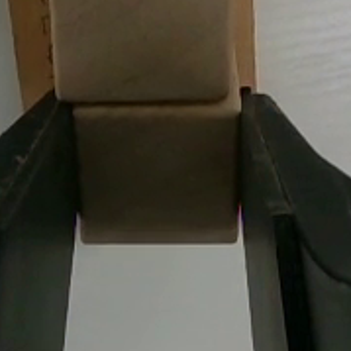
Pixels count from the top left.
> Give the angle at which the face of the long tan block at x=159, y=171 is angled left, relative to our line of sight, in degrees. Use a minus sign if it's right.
2
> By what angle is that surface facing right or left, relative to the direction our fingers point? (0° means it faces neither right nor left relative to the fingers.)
right by 1 degree
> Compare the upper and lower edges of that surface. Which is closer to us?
upper
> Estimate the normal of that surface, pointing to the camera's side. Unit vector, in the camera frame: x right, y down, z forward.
[0.00, 0.55, -0.84]
